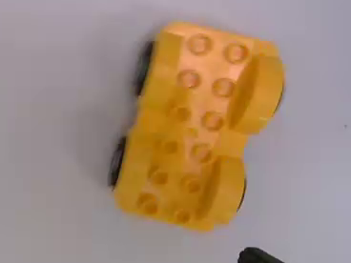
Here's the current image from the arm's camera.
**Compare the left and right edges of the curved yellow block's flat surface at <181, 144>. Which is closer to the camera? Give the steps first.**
Normal (right, down, forward): x=0.18, y=0.19, z=-0.96
Result: Left

